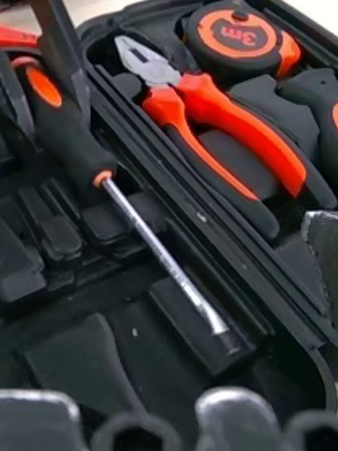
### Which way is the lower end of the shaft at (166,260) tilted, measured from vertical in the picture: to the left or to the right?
Right

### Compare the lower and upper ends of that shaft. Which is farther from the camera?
Upper

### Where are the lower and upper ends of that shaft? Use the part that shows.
(232,345) and (103,178)

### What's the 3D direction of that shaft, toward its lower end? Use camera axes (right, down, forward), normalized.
(0.58, 0.74, -0.34)

